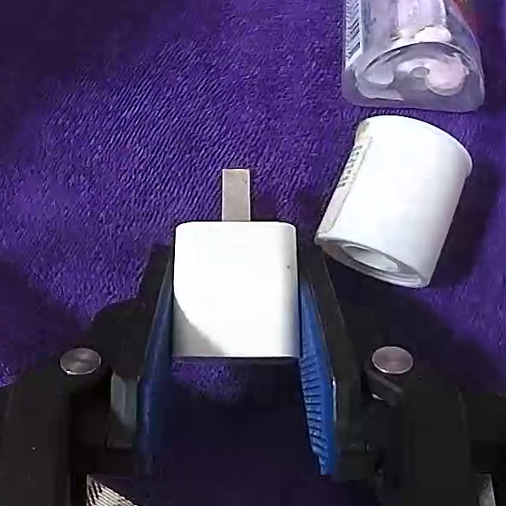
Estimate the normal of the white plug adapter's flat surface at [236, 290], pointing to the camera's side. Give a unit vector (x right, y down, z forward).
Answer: (-0.02, -0.21, -0.98)
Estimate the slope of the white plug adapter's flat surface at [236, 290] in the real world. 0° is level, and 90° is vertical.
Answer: 2 deg
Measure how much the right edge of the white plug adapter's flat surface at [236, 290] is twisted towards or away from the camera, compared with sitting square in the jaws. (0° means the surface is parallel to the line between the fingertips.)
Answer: 3 deg towards the camera
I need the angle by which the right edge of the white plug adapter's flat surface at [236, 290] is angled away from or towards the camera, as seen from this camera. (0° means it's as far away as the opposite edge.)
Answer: 3 deg towards the camera
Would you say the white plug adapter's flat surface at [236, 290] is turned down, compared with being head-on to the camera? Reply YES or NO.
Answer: NO
